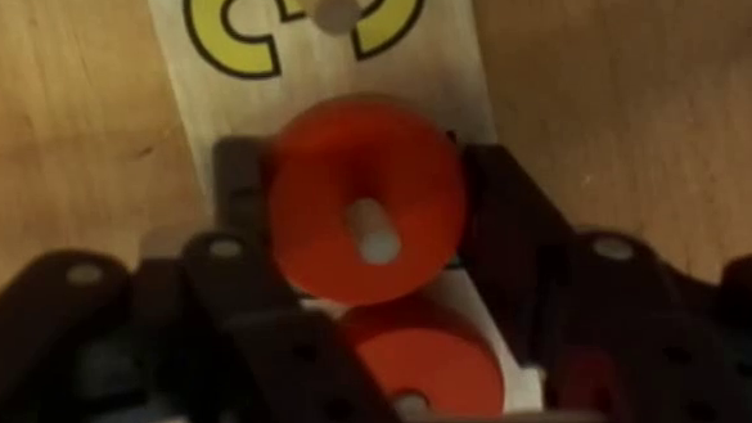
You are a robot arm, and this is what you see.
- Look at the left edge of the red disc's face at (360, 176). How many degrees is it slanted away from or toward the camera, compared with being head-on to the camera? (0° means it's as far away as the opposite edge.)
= Toward the camera by 4 degrees
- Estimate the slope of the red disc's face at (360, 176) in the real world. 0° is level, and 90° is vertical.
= 14 degrees
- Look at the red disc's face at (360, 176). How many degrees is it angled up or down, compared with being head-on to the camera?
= Down by 12 degrees
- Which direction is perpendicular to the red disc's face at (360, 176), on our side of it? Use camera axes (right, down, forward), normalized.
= x=0.08, y=0.24, z=-0.97
